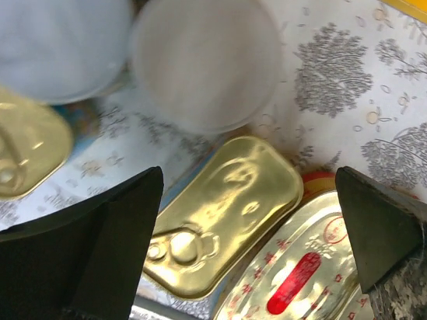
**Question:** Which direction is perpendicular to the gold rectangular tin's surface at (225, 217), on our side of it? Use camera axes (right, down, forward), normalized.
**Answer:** x=0.10, y=0.25, z=-0.96

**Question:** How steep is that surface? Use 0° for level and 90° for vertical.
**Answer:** 5°

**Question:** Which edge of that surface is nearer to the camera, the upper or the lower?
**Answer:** upper

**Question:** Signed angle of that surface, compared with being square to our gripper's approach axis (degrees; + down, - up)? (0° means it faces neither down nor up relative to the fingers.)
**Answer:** -39

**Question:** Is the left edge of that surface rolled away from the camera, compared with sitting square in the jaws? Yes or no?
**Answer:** no

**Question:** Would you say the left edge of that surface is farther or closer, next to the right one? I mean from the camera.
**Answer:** closer

